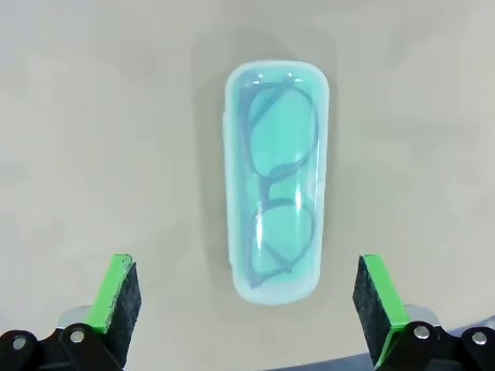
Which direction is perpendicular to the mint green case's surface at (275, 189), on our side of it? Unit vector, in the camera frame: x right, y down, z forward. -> (0.10, 0.30, -0.95)
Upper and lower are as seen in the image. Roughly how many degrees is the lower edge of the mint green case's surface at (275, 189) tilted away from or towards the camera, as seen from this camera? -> away by 18°
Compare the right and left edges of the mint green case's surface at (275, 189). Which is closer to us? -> left
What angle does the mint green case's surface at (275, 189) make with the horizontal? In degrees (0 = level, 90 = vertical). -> 4°
